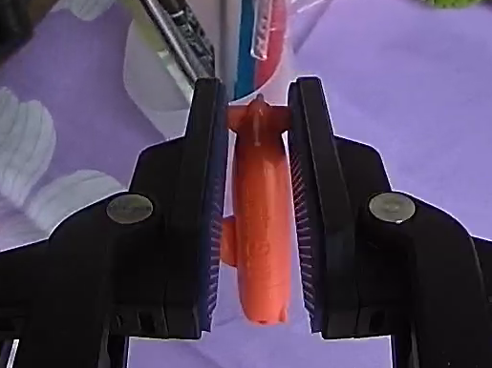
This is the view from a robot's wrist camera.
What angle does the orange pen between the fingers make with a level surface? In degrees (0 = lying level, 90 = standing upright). 36 degrees
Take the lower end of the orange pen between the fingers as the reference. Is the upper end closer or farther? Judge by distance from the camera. closer
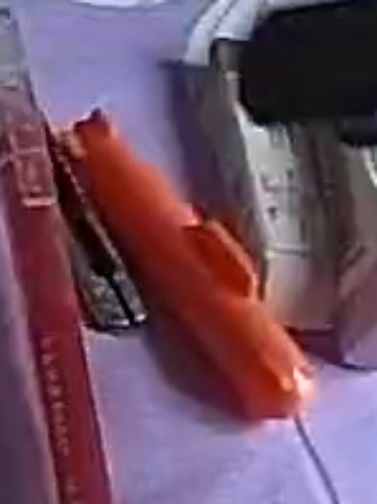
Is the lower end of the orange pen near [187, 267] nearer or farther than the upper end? nearer
